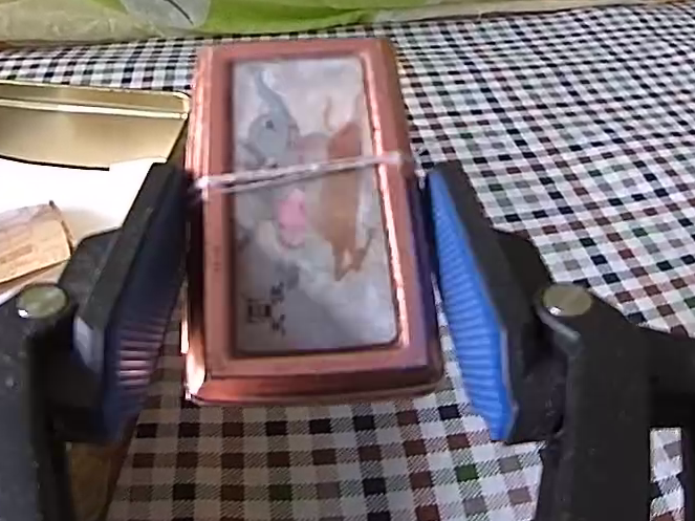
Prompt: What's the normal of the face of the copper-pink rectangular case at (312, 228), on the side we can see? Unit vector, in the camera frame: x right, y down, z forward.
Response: x=0.08, y=-0.30, z=-0.95

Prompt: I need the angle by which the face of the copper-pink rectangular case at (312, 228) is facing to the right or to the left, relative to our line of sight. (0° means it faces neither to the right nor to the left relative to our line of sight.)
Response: to the right by 2°

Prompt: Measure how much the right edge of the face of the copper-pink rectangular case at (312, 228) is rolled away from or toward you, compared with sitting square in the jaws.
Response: 0°

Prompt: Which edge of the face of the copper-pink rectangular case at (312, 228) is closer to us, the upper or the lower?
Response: the lower edge

